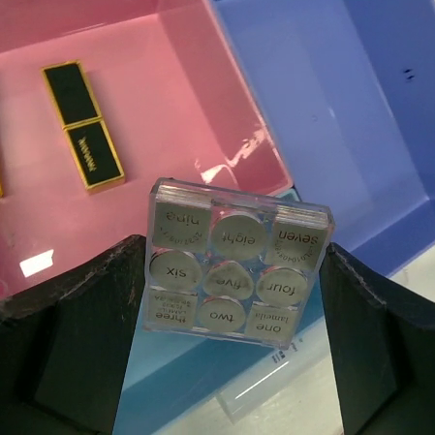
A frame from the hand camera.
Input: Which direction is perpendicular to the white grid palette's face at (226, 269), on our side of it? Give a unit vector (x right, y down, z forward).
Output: x=-0.05, y=0.45, z=-0.89
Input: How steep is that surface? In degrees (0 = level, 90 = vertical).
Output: 37 degrees.
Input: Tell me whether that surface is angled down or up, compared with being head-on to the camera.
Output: Down.
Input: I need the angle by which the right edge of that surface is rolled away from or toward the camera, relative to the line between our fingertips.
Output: 1 degree away.
